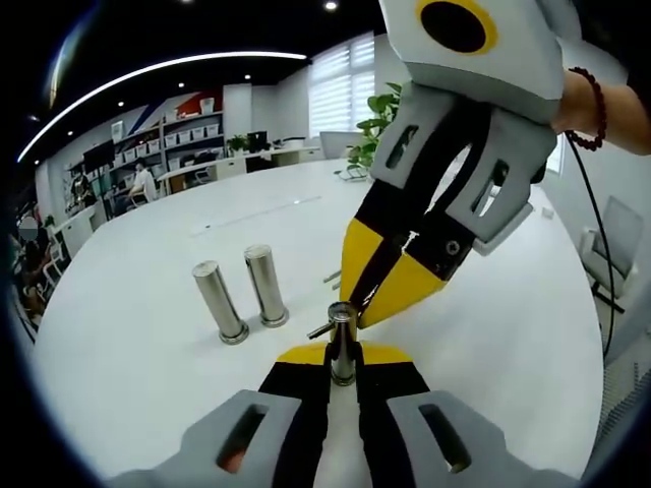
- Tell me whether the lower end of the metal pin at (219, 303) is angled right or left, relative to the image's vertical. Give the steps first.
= Ends: lower (240, 342); upper (202, 262)
Result: right
